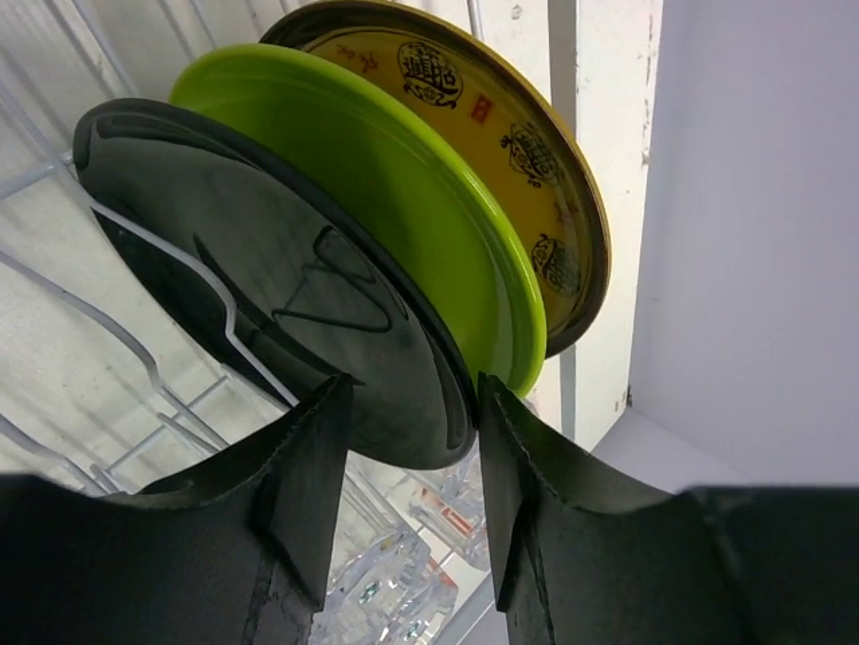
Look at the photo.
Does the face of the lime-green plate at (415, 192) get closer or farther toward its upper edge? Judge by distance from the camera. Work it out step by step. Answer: Normal (right, down, forward): [-0.46, 0.55, -0.69]
Result: Closer.
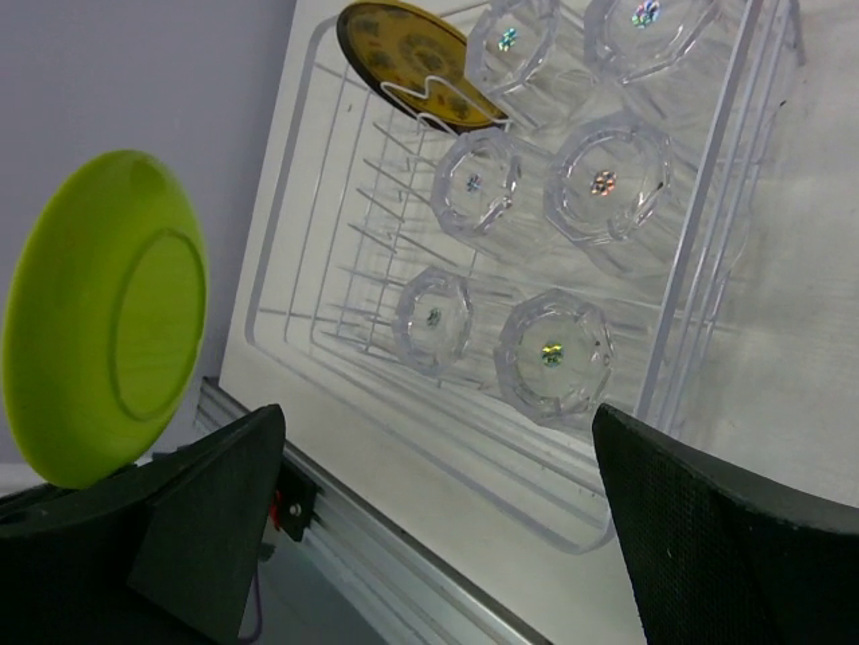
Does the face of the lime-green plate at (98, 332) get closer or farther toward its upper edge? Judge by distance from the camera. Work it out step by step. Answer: Normal (right, down, forward): [0.98, 0.17, -0.09]
Result: Closer.
